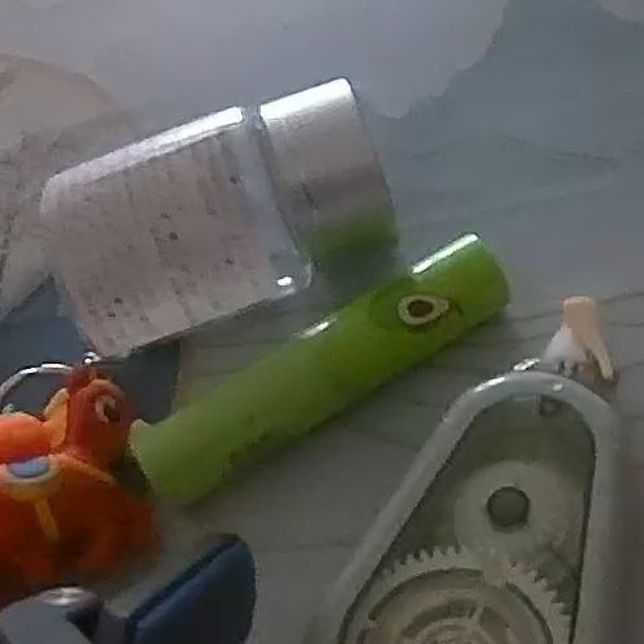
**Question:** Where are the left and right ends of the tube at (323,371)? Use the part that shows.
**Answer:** (147,480) and (500,262)

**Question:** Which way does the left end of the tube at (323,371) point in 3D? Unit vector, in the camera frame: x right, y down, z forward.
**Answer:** [-0.85, 0.51, -0.09]

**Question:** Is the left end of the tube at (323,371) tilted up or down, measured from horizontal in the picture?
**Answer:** Down.

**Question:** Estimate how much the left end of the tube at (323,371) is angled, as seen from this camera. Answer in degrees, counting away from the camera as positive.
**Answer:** -4

